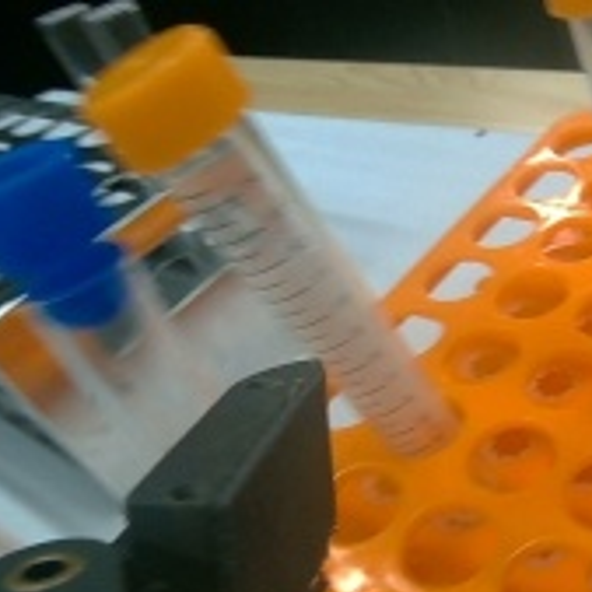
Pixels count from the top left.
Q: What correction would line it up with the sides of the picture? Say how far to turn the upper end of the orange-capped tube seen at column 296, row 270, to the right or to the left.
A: turn it 38° right
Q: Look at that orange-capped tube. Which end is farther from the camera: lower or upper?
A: lower
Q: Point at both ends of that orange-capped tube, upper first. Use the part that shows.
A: column 129, row 54 and column 435, row 449
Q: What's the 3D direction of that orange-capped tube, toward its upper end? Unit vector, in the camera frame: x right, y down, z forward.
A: x=-0.53, y=-0.68, z=-0.50
